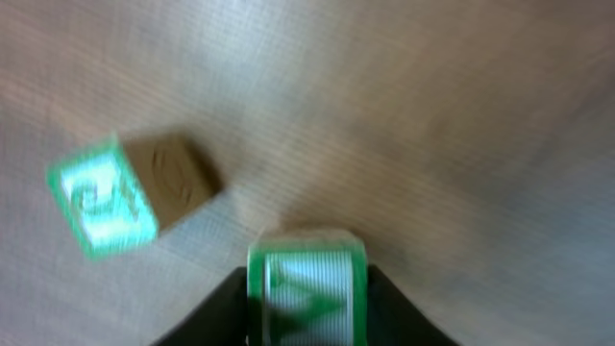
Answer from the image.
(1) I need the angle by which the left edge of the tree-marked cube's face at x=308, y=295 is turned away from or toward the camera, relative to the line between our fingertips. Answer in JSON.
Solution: {"direction": "away", "degrees": 2}
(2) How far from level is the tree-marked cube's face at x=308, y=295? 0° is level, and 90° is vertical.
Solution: 18°
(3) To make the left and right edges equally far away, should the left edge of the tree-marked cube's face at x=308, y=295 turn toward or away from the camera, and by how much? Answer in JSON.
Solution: {"turn": "toward", "degrees": 2}
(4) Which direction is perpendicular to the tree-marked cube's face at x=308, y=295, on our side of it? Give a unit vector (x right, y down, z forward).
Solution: [-0.04, -0.04, -1.00]
